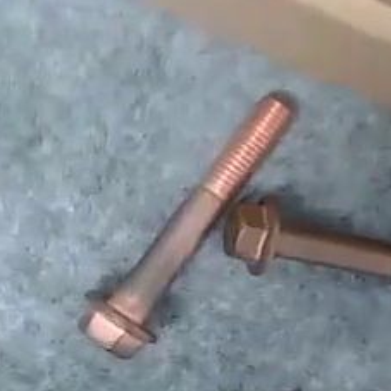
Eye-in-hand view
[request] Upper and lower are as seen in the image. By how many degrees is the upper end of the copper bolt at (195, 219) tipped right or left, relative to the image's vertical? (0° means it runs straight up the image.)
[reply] Right by 37 degrees.
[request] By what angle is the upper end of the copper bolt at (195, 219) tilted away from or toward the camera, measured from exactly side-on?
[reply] Away from the camera by 5 degrees.
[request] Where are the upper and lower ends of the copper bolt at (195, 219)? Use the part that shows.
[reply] (287, 94) and (100, 345)
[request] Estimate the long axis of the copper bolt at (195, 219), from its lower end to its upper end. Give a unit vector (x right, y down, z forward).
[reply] [0.59, -0.80, 0.10]
